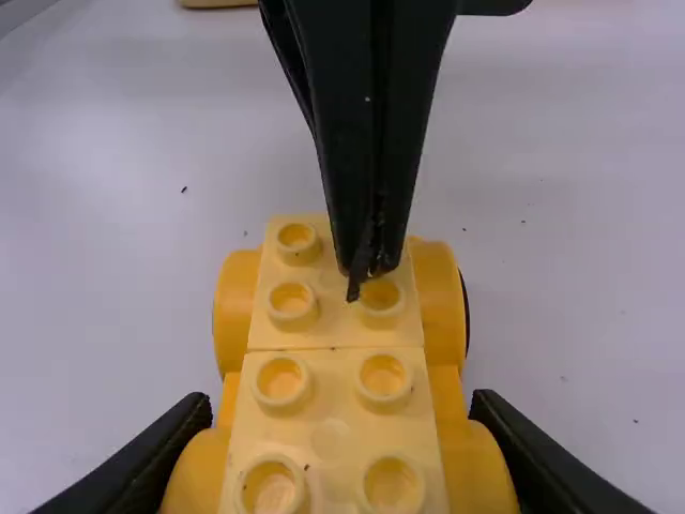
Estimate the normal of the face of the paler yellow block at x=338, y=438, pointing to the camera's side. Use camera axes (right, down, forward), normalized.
[-0.06, -0.69, -0.72]
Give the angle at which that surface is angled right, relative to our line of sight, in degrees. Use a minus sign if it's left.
-4
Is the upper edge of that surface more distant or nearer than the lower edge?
more distant
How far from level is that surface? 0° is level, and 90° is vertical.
1°
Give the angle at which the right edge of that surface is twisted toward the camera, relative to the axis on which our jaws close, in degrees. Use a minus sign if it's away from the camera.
3
